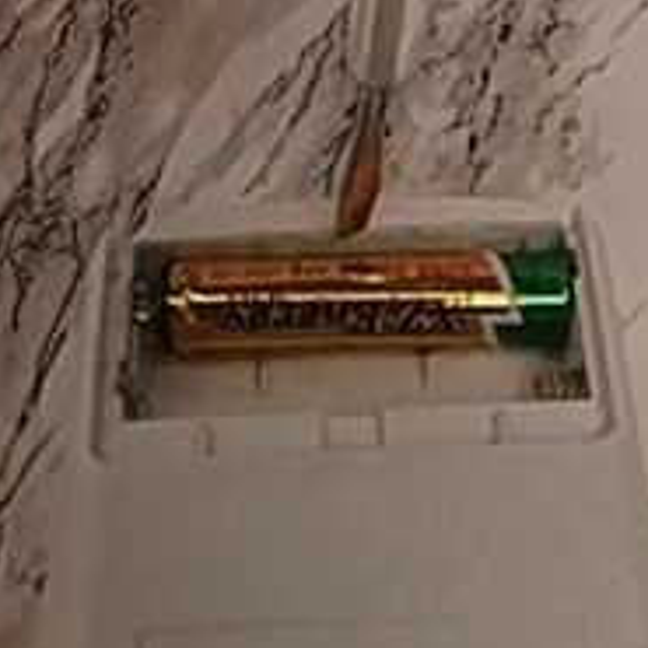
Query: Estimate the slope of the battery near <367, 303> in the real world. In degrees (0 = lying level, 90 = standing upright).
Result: 11 deg
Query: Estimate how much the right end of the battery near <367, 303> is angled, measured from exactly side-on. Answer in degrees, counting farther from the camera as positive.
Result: -3
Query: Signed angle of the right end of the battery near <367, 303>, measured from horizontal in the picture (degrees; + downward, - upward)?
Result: -1
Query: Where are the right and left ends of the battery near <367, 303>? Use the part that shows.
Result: <572, 303> and <162, 309>
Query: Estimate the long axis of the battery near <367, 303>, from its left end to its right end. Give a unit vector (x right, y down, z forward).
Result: x=1.00, y=-0.02, z=-0.09
